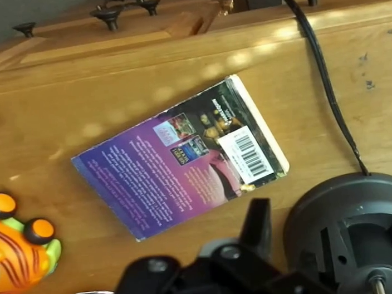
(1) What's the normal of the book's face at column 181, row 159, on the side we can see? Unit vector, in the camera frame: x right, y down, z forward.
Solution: x=-0.19, y=0.40, z=-0.90
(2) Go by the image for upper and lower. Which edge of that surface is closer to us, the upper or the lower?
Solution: upper
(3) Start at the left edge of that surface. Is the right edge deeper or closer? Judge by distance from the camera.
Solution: closer
